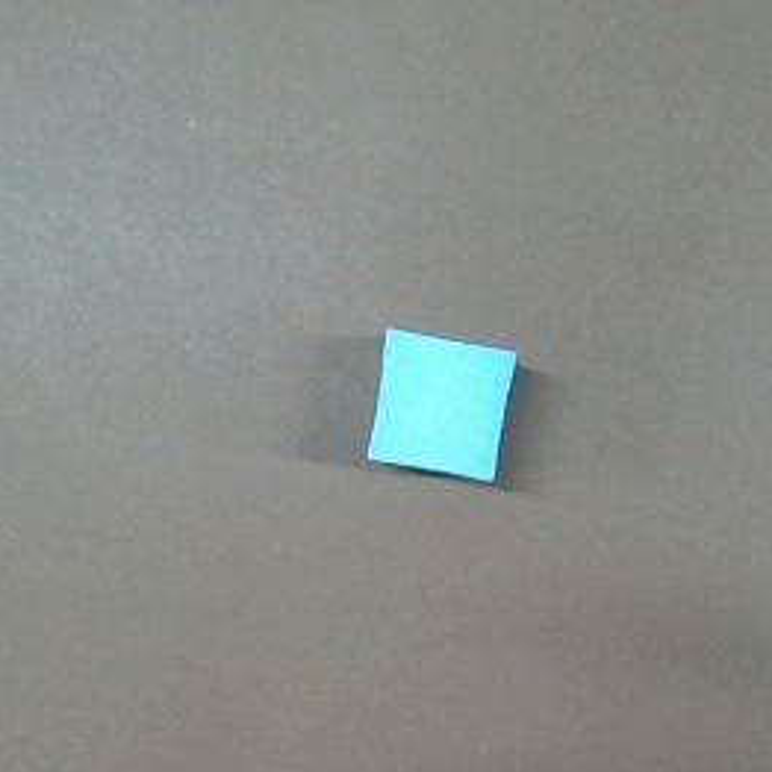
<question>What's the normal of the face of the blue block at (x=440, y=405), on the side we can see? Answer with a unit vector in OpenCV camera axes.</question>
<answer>[-0.05, 0.06, -1.00]</answer>
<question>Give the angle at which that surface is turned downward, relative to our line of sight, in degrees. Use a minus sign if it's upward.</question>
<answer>4</answer>
